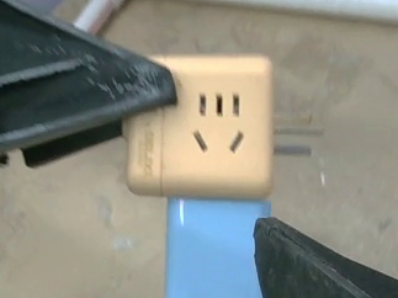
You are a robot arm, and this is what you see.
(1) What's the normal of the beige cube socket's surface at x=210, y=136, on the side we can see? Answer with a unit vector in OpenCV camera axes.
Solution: (-0.01, -0.05, -1.00)
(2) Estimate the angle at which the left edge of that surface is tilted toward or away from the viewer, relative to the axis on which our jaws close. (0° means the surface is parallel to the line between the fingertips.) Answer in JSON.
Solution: {"direction": "away", "degrees": 9}
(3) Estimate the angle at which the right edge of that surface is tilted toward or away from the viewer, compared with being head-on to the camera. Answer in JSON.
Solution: {"direction": "away", "degrees": 1}
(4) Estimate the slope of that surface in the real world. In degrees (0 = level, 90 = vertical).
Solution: 37 degrees
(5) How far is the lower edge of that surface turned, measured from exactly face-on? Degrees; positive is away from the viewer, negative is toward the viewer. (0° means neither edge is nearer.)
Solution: -4
